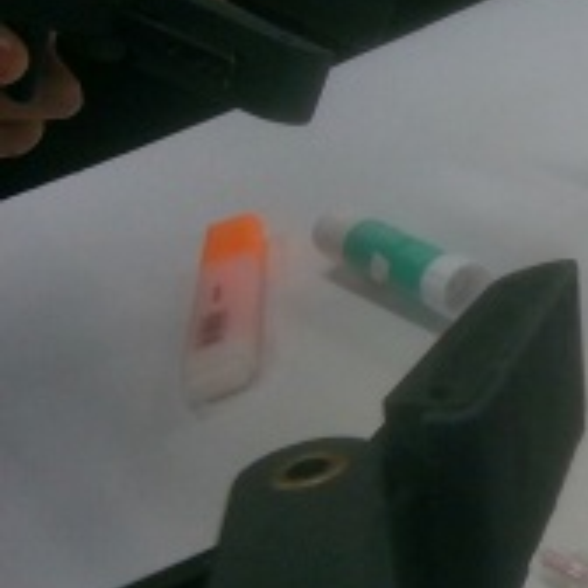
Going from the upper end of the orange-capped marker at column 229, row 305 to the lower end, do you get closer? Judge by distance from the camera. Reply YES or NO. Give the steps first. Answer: Ends: lower column 218, row 400; upper column 239, row 213
Axis, upper to lower (right, down, forward): (0.00, 0.58, -0.81)
Result: YES
